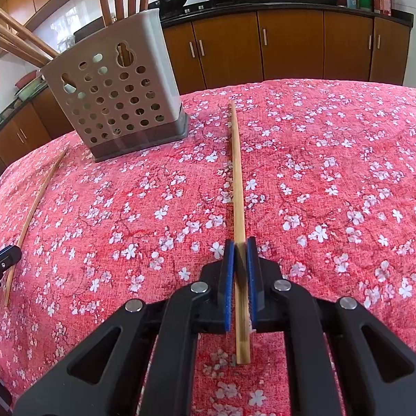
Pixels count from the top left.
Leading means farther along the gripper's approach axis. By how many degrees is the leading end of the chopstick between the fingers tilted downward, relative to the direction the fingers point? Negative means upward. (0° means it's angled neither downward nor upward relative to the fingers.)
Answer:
-35
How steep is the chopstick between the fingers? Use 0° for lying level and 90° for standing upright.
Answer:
2 degrees
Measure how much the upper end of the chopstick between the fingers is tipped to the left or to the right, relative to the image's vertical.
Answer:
left by 2 degrees
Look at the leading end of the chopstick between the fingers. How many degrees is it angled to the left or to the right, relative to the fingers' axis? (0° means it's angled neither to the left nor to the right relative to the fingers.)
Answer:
left by 3 degrees
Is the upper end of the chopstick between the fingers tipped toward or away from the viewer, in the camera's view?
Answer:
away
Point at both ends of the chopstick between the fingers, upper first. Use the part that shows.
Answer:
234,100 and 244,363
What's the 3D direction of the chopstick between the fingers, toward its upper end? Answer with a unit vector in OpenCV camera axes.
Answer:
[0.06, -0.81, 0.58]
